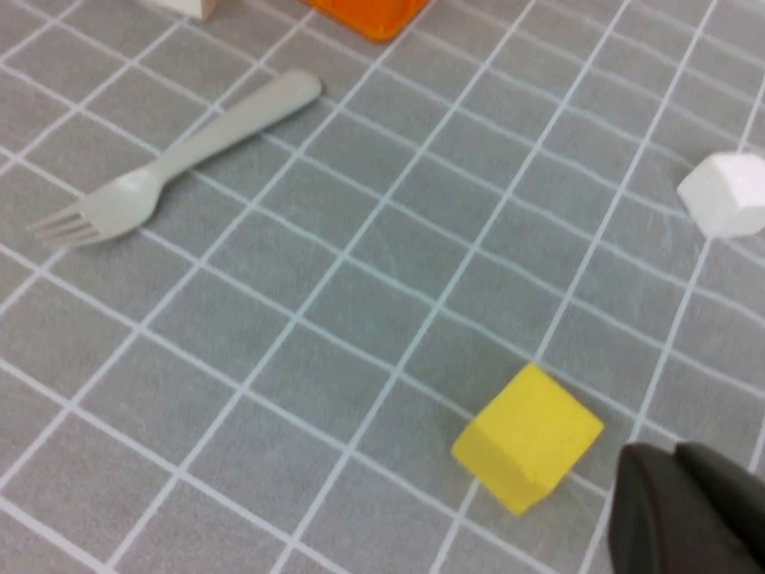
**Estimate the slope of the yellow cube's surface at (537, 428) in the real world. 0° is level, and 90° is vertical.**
1°

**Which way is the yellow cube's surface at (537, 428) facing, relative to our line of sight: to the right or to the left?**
right

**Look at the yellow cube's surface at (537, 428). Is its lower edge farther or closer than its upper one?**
closer

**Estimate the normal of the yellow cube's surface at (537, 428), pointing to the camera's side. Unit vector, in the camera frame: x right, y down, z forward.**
(0.15, -0.52, -0.84)

